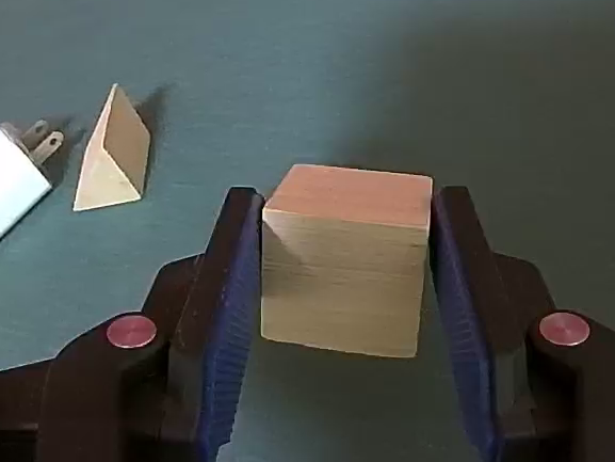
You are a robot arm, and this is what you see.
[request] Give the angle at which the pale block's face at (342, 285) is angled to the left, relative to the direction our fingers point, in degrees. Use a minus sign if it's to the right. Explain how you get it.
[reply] Normal (right, down, forward): [-0.28, 0.41, -0.87]
Fingers: [0.06, -0.54, 0.84]
Result: 13
